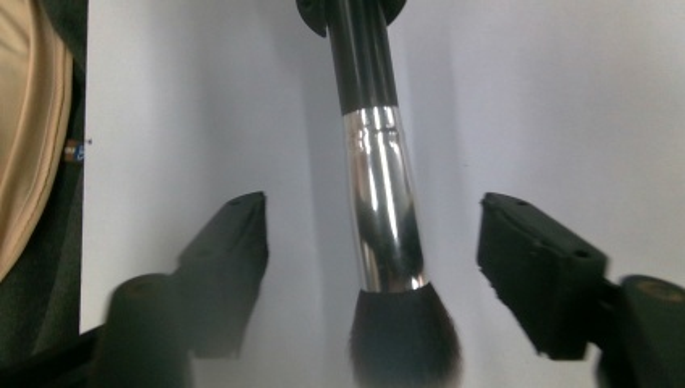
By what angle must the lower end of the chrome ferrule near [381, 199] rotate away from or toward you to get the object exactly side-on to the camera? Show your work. Ends: lower [395, 292]; upper [367, 108]
Axis, upper to lower (right, down, forward): [0.14, 0.99, -0.06]
Result: turn it away from me by 2°
